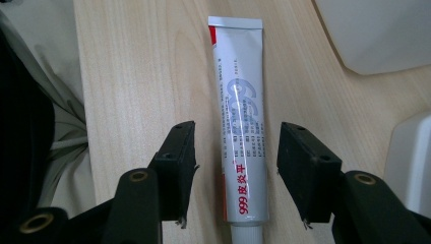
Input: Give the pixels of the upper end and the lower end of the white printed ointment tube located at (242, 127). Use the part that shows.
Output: (236, 13) and (247, 243)
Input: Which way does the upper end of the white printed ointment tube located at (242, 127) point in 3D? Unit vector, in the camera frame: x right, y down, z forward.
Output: (-0.01, -0.94, 0.35)
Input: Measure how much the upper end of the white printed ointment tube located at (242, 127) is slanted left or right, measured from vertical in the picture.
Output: 3° left
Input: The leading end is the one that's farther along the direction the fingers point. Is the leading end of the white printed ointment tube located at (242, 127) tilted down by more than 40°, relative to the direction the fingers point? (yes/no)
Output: no
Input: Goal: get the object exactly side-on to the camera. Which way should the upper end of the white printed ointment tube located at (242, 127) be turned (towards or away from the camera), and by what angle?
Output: turn it 24° towards the camera
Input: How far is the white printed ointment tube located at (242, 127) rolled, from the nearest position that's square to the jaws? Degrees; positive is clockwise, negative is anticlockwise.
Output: -1
